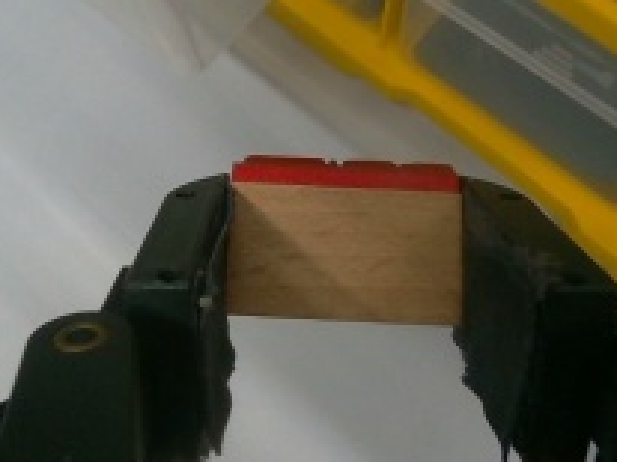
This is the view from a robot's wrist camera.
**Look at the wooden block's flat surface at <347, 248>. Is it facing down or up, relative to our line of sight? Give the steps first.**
Normal (right, down, forward): [0.03, 0.28, -0.96]
Result: down

